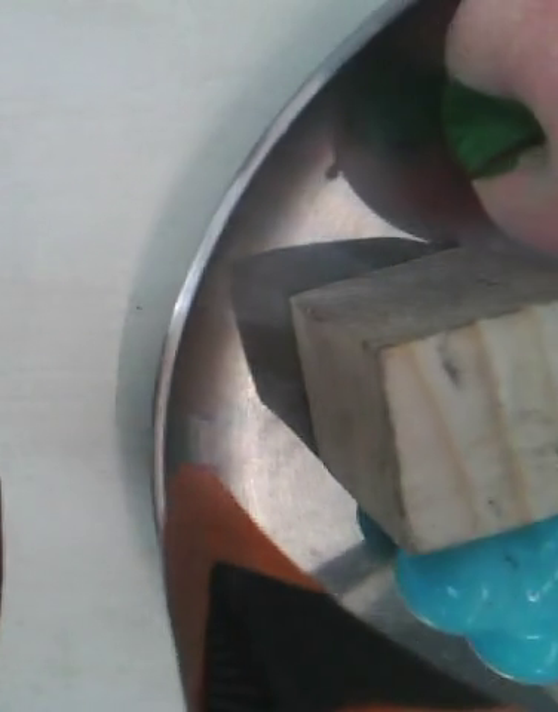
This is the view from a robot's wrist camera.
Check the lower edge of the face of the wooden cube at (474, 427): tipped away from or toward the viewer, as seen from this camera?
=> Away.
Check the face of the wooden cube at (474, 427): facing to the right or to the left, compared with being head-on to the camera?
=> Right.
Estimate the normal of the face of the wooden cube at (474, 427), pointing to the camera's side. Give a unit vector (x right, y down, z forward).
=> (0.34, 0.28, -0.90)
